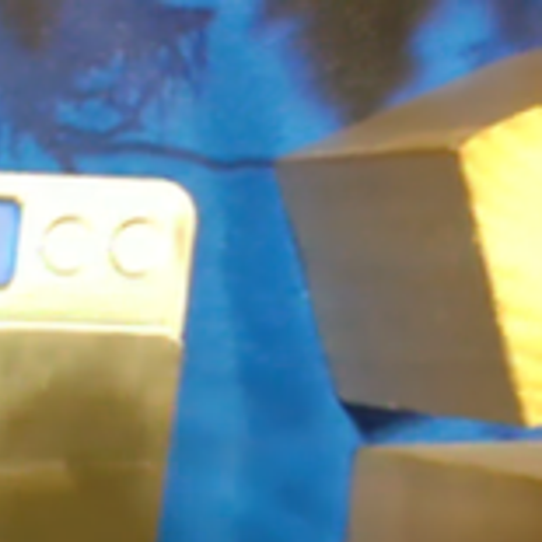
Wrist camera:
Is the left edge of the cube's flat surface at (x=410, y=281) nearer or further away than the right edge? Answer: further away
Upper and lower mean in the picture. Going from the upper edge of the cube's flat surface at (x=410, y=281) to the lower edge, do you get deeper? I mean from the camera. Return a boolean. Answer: true
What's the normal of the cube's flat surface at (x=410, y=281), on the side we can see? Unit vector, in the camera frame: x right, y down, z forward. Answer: [-0.82, 0.33, -0.48]
